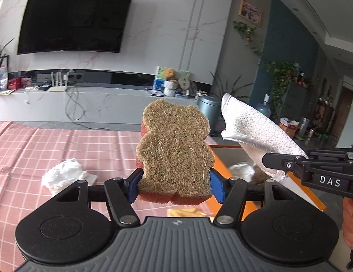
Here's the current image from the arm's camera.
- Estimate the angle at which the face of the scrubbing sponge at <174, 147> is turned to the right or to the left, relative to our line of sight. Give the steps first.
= Normal (right, down, forward): [0.22, -0.61, -0.76]
Result: To the right by 15°.
